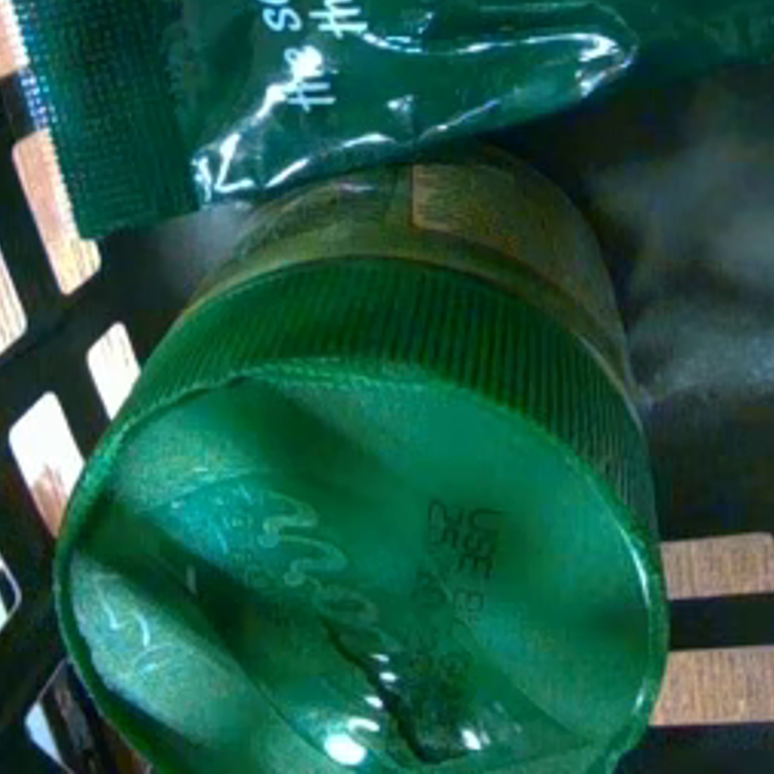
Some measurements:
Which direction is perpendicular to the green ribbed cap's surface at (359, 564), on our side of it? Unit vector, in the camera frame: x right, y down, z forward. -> x=-0.12, y=0.52, z=-0.85
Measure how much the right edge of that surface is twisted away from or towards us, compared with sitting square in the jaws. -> Towards by 7°
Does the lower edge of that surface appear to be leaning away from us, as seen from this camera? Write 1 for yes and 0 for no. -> 1
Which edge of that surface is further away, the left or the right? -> Left
